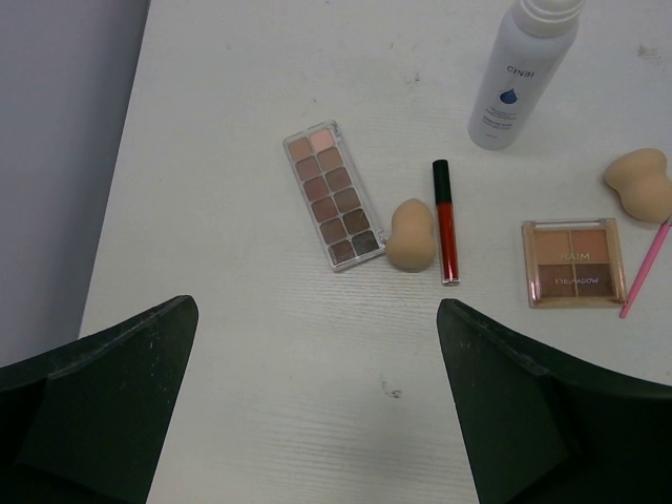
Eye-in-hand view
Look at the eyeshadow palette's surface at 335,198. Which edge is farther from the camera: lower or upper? Upper.
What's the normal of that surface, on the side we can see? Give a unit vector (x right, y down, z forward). [-0.15, -0.23, -0.96]
